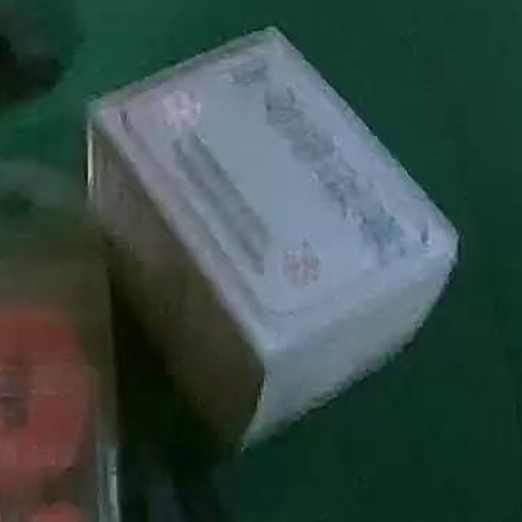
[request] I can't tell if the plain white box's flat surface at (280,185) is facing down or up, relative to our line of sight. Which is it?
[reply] Up.
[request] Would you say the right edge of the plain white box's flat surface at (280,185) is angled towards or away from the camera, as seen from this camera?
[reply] Away.
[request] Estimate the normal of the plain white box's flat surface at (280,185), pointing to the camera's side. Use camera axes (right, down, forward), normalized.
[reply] [0.25, -0.54, -0.80]
